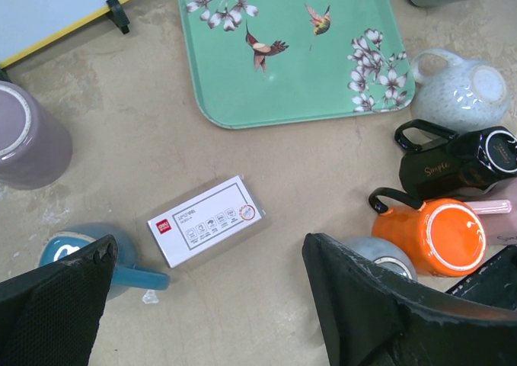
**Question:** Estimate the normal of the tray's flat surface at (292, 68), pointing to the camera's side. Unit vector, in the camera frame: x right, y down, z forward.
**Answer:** x=0.23, y=-0.21, z=-0.95

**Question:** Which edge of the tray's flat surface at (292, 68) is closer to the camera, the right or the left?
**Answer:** the left edge

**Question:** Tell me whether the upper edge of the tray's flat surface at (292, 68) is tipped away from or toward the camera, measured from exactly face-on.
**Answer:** away from the camera

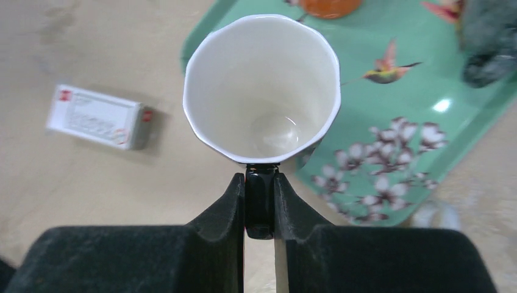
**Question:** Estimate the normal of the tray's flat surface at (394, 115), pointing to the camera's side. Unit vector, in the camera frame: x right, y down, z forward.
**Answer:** x=-0.17, y=-0.06, z=-0.98

